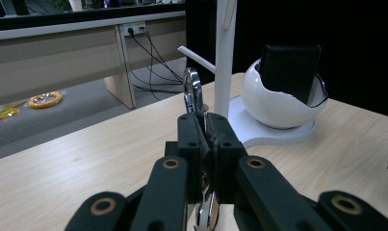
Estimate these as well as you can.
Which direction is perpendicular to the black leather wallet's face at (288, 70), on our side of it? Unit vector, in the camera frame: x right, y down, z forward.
x=0.26, y=0.38, z=-0.89

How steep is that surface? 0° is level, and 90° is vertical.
83 deg.

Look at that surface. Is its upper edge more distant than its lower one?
No.

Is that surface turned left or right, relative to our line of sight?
Right.

